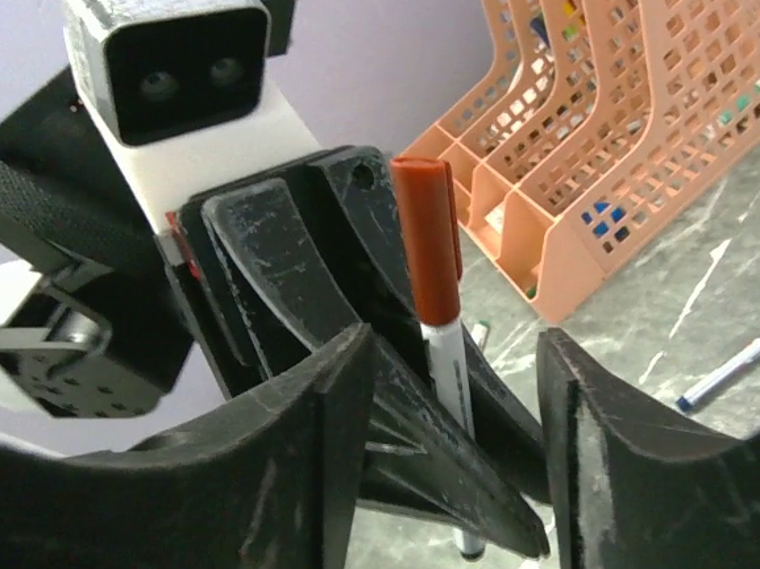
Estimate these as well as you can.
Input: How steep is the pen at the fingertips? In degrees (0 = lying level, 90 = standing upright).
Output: 58°.
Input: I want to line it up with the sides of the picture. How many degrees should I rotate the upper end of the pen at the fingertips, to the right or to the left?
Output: Turn it right by 8°.
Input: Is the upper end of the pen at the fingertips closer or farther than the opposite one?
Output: Closer.
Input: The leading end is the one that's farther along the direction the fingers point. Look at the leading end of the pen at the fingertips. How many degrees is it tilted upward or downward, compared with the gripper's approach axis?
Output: Up by 72°.
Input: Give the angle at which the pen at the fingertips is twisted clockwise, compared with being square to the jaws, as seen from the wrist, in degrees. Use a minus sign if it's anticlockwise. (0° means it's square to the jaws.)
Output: -4
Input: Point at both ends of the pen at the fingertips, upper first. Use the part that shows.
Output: column 419, row 155 and column 458, row 437
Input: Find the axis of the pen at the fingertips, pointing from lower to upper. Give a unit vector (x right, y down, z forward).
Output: x=-0.17, y=-0.83, z=-0.53
